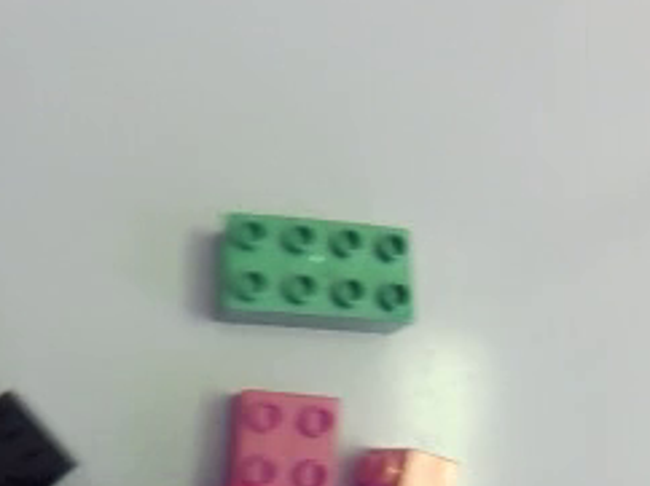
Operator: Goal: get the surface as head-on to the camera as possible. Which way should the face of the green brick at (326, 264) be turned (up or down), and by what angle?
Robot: turn it 16 degrees down
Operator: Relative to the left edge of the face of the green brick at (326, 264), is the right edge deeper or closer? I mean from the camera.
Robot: deeper
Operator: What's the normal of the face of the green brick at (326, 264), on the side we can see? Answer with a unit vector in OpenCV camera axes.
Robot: x=0.27, y=-0.30, z=-0.91
